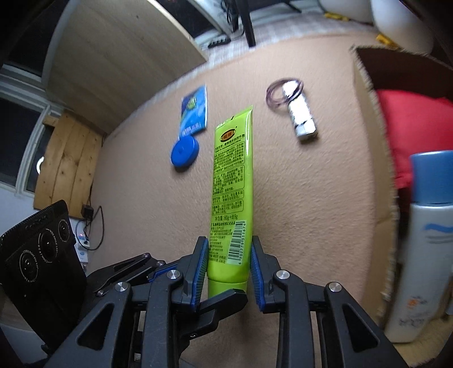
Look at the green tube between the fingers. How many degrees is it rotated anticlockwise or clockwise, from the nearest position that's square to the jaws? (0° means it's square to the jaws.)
Clockwise by 3 degrees

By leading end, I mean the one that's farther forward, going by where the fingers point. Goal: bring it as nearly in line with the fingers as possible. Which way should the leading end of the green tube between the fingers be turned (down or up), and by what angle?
Turn it down by 61 degrees

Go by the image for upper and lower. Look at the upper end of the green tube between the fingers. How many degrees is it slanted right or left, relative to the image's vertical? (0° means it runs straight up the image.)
Right by 2 degrees

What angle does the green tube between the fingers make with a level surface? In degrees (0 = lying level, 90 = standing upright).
2 degrees

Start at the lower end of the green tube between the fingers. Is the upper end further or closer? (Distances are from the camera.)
Further

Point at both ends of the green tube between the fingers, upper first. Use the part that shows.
(234,105) and (226,298)

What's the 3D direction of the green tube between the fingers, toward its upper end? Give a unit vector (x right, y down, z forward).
[0.05, -0.95, 0.32]

